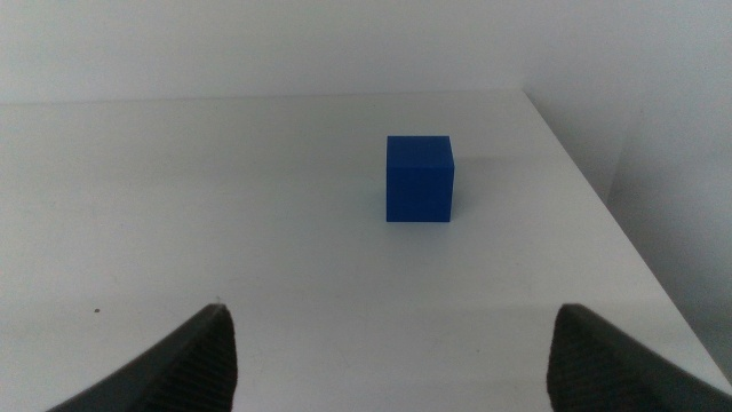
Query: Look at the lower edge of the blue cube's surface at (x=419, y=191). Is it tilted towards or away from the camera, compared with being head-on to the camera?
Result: away
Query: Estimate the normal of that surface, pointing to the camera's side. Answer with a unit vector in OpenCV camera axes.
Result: [-0.05, 0.60, -0.80]
